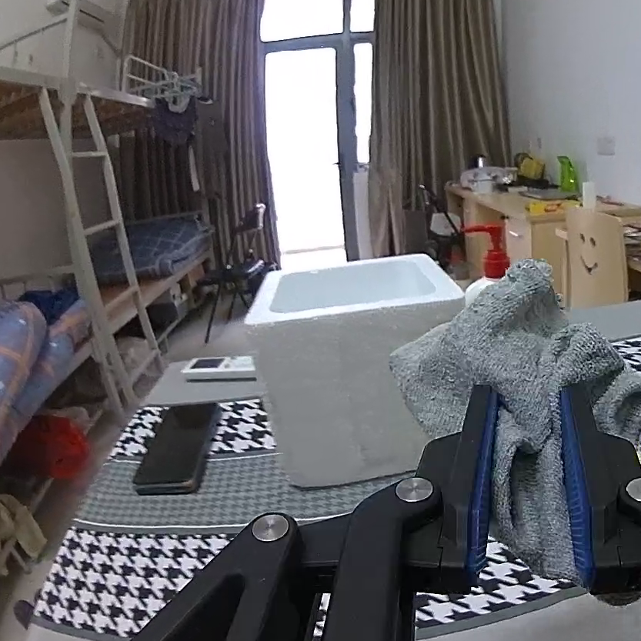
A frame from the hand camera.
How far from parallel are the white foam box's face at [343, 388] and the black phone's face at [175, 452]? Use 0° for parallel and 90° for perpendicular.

89°.

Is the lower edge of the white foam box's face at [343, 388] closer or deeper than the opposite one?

Deeper.

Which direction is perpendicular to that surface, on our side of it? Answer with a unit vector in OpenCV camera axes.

(-0.01, 0.33, -0.94)

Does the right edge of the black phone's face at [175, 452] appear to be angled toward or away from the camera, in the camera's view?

Toward.

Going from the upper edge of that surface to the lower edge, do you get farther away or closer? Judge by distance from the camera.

Closer.

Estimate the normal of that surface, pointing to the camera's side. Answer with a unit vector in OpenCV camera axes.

(-0.16, -0.94, -0.32)

